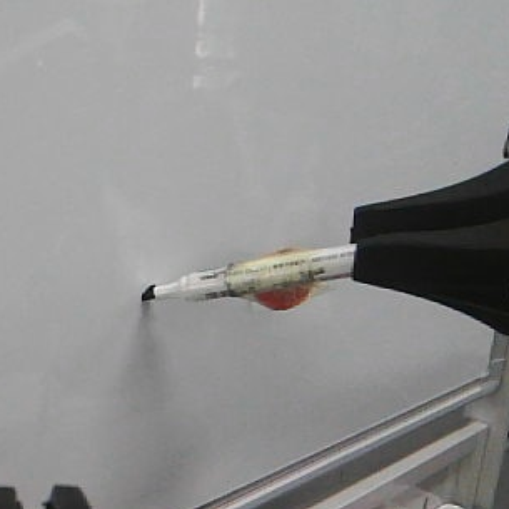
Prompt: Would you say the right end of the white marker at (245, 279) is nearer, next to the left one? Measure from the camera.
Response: yes

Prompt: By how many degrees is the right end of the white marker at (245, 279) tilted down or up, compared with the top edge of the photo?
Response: 10 degrees up

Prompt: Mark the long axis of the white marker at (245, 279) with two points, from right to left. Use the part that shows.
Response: (357, 260) and (142, 297)

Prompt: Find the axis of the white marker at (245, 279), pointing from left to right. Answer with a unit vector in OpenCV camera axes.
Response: [0.87, -0.17, -0.46]

